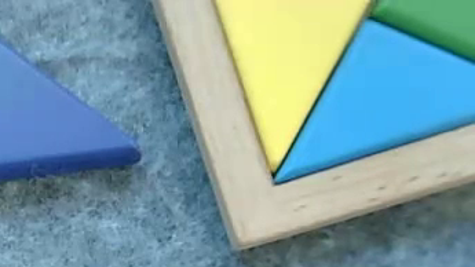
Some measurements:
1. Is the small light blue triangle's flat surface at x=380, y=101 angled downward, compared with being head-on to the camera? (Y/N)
N
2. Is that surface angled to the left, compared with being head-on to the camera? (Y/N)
N
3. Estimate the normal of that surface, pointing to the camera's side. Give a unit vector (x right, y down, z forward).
x=0.13, y=-0.33, z=-0.93
